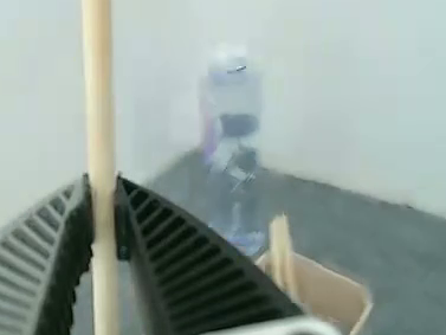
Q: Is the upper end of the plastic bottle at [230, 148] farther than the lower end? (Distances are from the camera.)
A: no
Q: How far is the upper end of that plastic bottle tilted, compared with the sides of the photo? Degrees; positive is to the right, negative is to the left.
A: -3
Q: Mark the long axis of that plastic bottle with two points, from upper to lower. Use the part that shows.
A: [225, 46] and [237, 255]
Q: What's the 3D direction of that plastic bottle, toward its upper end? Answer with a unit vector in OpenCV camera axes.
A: (-0.05, -0.89, -0.44)
